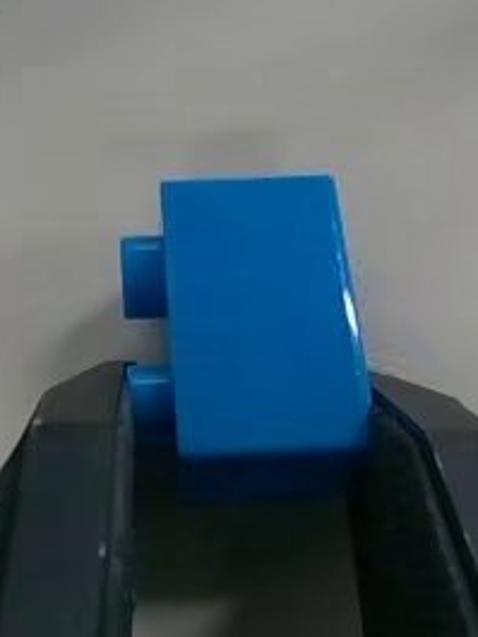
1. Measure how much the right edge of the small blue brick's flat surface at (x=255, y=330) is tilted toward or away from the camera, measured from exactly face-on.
away from the camera by 3 deg
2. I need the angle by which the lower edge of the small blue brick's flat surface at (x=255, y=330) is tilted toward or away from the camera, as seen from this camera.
toward the camera by 25 deg
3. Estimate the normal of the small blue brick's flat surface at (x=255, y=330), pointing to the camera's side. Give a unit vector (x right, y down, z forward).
[0.04, -0.43, -0.90]
